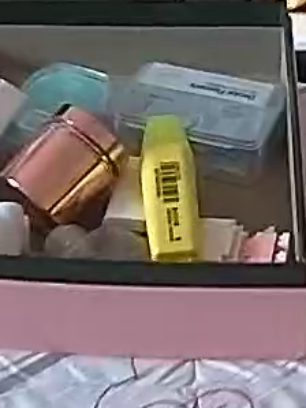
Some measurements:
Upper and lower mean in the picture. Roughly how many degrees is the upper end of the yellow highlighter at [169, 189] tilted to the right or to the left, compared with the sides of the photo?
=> left by 5 deg
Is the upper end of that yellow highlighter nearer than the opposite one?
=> no
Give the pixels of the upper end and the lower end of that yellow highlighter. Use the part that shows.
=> [162, 115] and [176, 263]
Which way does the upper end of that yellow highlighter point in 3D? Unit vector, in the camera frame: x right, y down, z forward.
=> x=-0.05, y=-0.69, z=0.72
